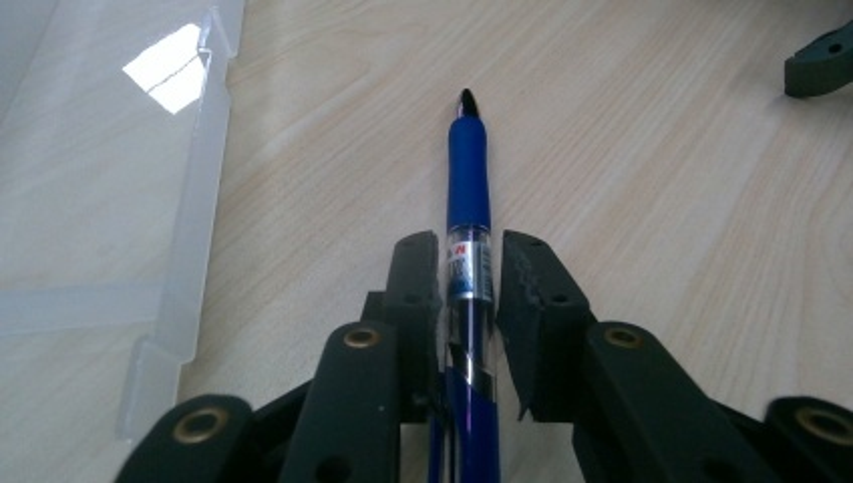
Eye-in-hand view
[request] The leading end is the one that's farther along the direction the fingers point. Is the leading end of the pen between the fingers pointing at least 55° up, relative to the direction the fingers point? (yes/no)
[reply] no
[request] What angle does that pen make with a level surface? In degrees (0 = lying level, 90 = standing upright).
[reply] 1°
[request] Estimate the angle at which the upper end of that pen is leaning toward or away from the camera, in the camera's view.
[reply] 31° away from the camera
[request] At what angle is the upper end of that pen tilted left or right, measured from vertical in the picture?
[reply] 1° left
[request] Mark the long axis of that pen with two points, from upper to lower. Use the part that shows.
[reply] (464, 89) and (474, 482)
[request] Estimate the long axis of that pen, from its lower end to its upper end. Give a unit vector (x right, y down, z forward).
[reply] [0.03, -0.86, 0.51]
